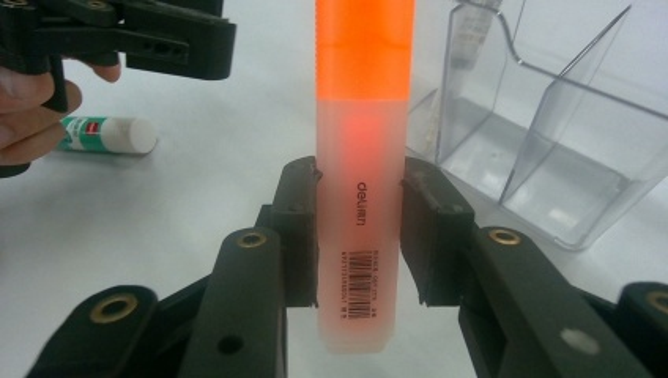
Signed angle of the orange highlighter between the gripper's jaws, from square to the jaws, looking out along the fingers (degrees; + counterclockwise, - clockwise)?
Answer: 0
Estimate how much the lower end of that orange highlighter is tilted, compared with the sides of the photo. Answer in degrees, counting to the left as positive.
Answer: 1
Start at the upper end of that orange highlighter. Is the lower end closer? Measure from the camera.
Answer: Nope.
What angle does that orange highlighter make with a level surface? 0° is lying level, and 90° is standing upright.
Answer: 44°.
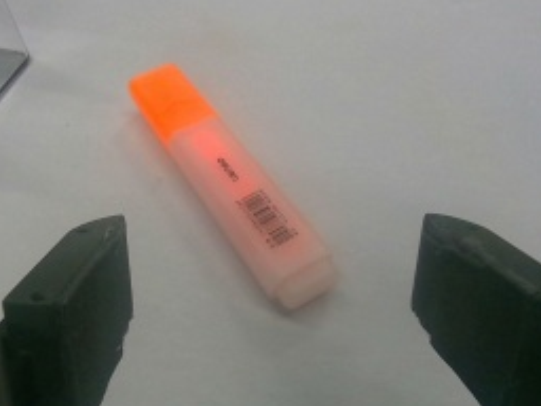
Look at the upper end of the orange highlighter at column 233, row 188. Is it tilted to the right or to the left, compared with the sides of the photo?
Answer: Left.
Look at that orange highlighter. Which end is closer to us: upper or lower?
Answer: Lower.
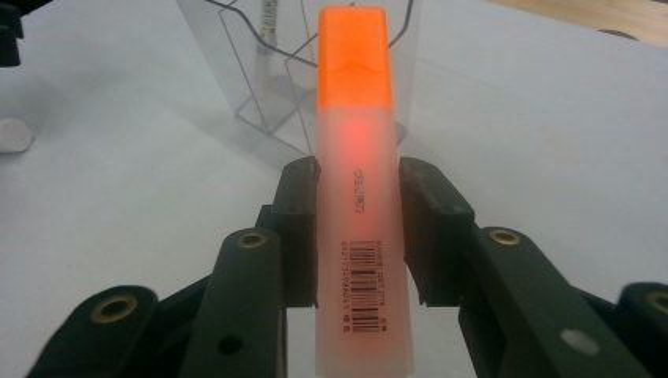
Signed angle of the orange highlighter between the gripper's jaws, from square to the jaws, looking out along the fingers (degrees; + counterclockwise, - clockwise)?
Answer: 2
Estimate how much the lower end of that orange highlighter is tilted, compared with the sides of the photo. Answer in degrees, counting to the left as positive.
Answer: -2
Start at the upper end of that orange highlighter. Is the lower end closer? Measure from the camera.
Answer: Yep.
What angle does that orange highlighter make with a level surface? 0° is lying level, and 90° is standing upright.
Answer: 17°.
